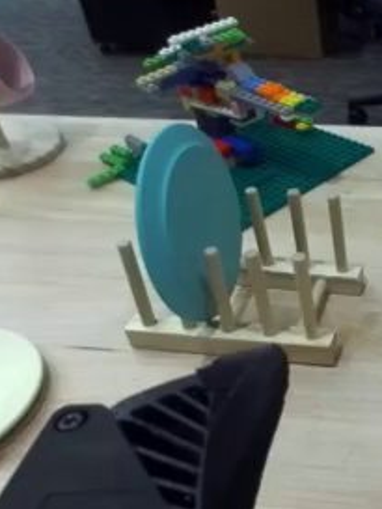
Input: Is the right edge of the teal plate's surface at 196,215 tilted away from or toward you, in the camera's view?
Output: away
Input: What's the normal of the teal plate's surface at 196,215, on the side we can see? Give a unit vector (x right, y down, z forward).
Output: [0.86, -0.07, -0.50]
